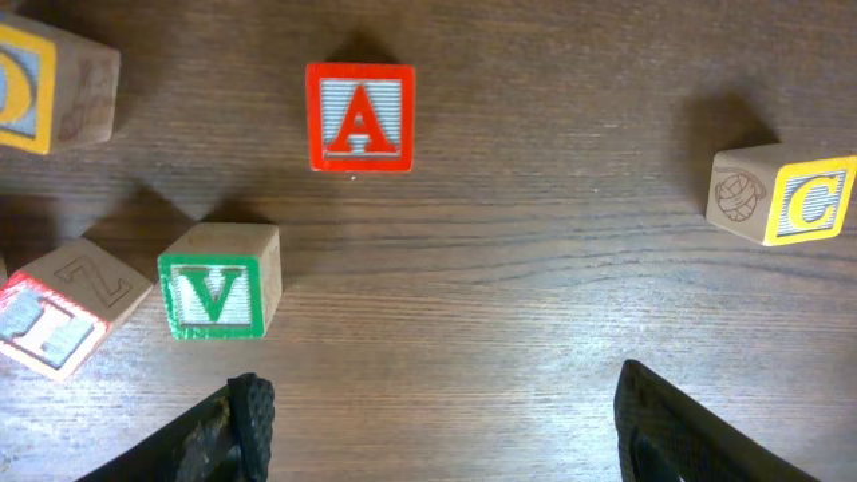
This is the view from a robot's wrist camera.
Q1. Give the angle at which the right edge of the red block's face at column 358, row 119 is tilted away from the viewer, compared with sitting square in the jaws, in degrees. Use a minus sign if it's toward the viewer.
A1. 7

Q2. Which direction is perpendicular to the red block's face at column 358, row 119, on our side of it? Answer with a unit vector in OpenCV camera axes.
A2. (0.11, 0.35, -0.93)

